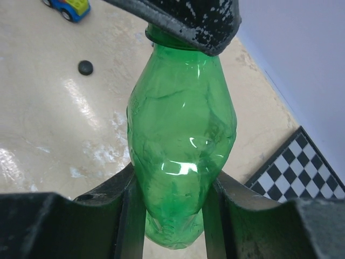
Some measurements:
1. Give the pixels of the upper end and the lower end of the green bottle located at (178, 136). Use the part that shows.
(182, 25) and (174, 249)
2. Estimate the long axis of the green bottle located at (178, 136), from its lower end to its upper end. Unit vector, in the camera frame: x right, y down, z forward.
x=0.02, y=-0.95, z=-0.32
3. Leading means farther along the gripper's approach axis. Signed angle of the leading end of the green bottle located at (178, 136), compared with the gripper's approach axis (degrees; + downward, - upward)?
-59
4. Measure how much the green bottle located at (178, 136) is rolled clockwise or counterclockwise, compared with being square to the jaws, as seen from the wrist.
2 degrees clockwise
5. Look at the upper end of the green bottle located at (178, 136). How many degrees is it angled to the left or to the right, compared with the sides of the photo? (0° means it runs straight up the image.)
2 degrees to the right
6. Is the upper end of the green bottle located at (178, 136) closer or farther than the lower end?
closer
